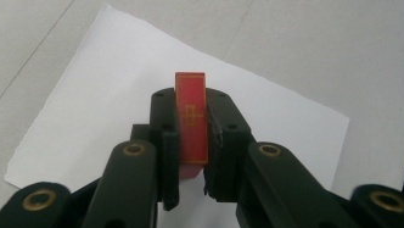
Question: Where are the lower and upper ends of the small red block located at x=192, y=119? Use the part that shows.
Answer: x=195, y=165 and x=188, y=71

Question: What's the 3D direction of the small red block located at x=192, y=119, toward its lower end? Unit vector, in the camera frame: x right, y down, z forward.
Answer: (0.09, 0.95, -0.29)

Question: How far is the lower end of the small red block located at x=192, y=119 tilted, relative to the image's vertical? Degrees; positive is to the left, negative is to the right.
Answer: -4

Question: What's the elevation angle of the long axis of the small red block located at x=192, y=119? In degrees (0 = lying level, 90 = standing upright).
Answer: 3 degrees

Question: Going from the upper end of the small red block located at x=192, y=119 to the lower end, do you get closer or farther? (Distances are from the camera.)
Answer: closer

